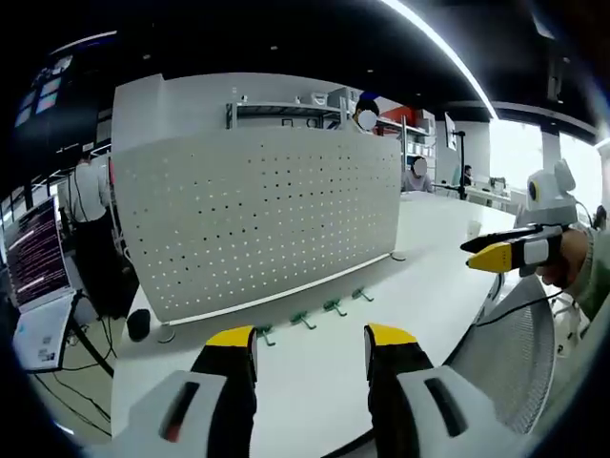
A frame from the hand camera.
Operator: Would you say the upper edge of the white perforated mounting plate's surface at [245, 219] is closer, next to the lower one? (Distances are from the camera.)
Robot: yes
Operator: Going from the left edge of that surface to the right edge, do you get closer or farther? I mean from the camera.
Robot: farther
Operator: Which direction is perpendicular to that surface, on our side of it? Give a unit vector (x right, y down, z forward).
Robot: [0.47, 0.27, -0.84]
